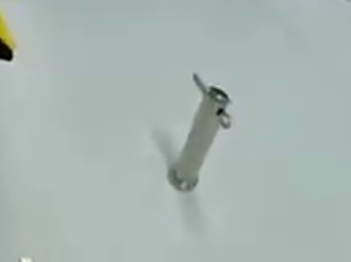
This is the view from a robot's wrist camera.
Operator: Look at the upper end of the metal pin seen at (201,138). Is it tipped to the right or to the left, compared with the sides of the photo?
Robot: To the right.
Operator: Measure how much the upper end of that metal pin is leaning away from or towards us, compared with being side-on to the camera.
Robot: Towards us by 40 degrees.
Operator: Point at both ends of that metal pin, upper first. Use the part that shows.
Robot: (223,86) and (177,188)
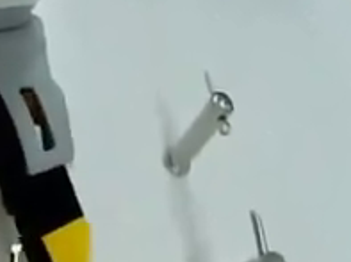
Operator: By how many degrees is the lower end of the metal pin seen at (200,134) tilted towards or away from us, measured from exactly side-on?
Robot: Away from us by 46 degrees.
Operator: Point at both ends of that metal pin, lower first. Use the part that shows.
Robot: (168,170) and (230,97)
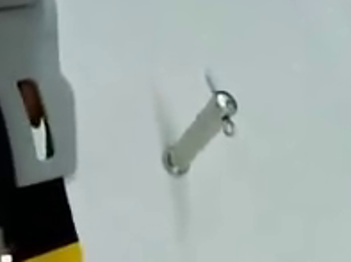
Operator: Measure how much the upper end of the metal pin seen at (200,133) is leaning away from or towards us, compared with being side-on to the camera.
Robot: Towards us by 45 degrees.
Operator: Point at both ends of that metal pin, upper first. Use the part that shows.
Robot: (233,98) and (166,168)
